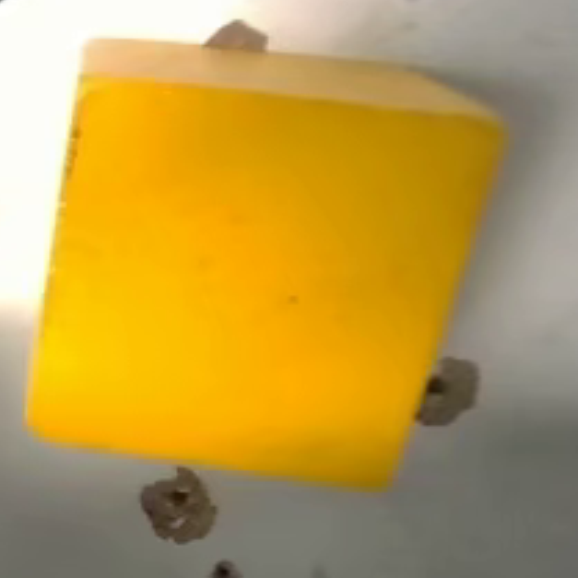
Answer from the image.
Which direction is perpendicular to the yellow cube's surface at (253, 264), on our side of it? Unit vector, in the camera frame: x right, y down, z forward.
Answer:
(0.17, 0.29, -0.94)
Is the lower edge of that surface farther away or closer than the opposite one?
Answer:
farther away
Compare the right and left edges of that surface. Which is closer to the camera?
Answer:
left
